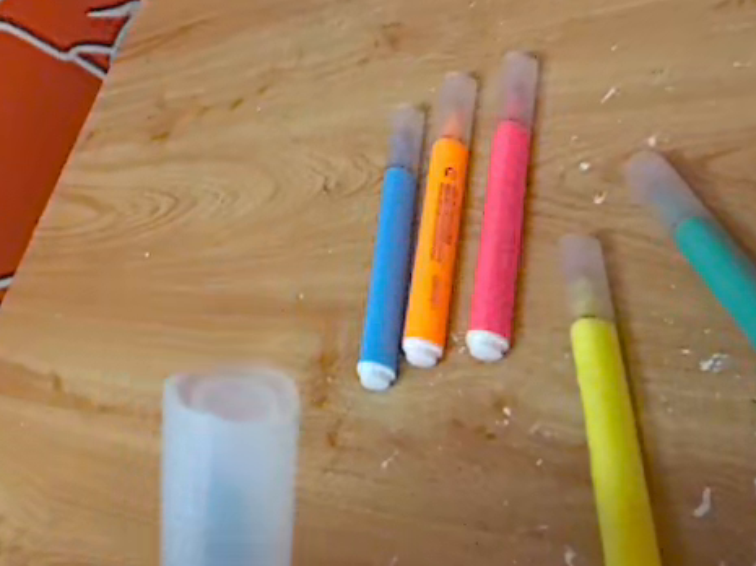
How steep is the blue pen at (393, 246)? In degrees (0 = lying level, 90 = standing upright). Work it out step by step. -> Ends: lower (375, 389); upper (411, 105)
Axis, upper to lower (right, down, forward): [-0.13, 0.84, -0.52]
Up: [-0.60, -0.47, -0.65]
Result: 1 degree
